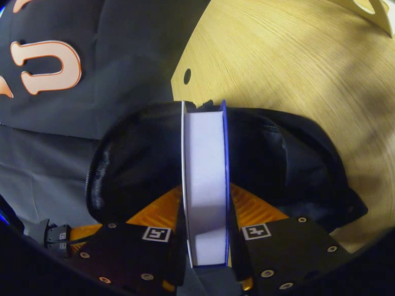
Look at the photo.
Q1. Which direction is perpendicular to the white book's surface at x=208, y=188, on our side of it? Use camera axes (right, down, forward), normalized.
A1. x=-0.02, y=-0.07, z=-1.00

